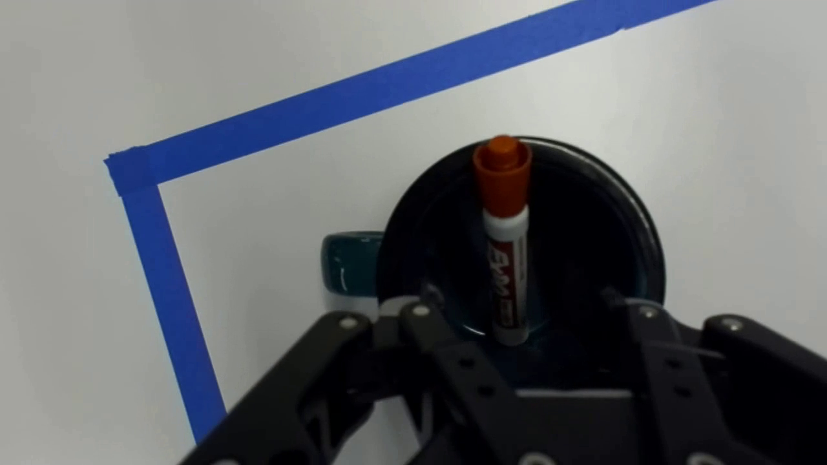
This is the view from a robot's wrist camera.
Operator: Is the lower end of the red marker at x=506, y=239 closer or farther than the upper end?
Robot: Farther
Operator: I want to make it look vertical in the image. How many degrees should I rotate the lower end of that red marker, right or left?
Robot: Turn it 3° left
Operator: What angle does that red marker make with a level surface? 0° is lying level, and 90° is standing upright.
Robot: 46°
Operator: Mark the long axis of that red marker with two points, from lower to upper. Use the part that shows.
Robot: x=511, y=345 and x=501, y=135
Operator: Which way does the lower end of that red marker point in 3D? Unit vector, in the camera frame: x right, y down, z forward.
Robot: [0.17, 0.68, 0.71]
